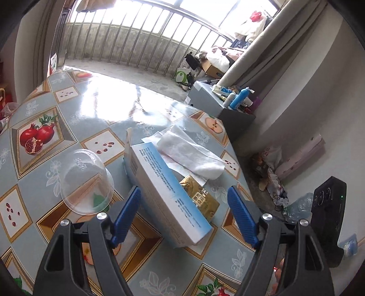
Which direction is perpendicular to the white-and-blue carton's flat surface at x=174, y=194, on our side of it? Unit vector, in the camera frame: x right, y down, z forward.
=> (0.43, -0.62, -0.65)
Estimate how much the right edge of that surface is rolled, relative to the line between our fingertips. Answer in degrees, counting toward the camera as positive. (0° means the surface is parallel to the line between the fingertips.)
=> -25
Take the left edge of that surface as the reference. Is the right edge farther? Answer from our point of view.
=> yep
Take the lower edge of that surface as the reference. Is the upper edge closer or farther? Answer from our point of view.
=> farther
